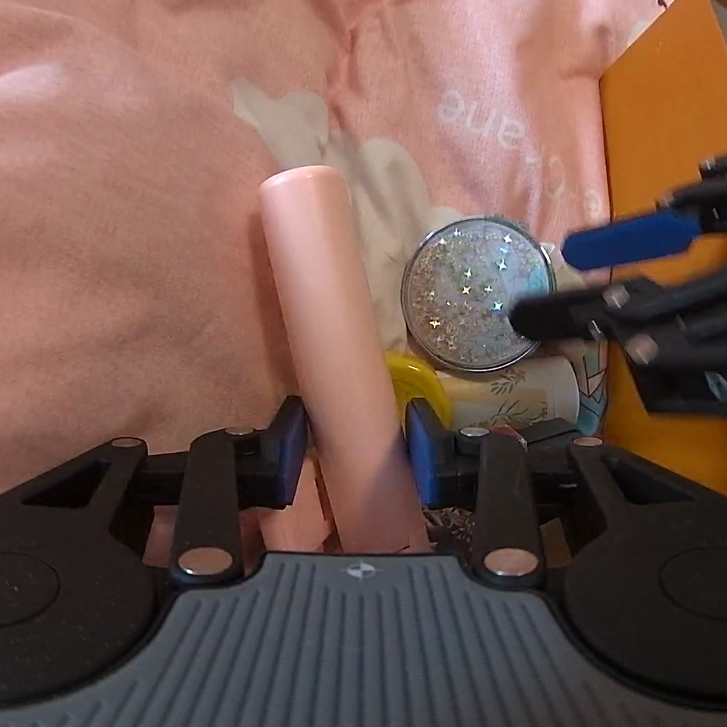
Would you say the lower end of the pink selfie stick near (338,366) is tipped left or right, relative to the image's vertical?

Right.

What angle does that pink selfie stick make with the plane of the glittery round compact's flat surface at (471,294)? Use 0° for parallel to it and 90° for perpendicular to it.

9 degrees.

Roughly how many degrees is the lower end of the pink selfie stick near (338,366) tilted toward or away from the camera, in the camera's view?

6 degrees away from the camera.

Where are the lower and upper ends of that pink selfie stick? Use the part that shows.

(392,559) and (287,170)

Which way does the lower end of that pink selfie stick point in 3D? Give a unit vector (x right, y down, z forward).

(0.26, 0.96, 0.10)

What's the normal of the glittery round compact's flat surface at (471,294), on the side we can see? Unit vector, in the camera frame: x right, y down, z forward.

(-0.23, 0.00, -0.97)

